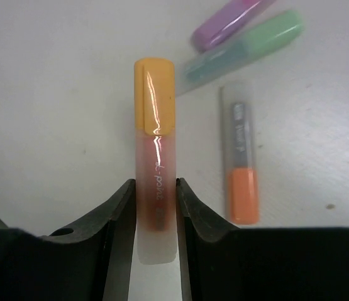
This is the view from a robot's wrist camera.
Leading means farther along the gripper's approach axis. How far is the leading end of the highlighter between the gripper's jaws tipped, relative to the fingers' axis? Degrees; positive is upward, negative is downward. 39
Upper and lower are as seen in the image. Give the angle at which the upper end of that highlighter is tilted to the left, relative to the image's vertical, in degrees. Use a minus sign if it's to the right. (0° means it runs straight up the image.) 0
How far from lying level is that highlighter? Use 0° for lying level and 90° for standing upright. 2 deg
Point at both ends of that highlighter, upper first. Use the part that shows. (155, 58) and (154, 263)
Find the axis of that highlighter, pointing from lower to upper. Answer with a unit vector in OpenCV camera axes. [0.00, -1.00, 0.02]
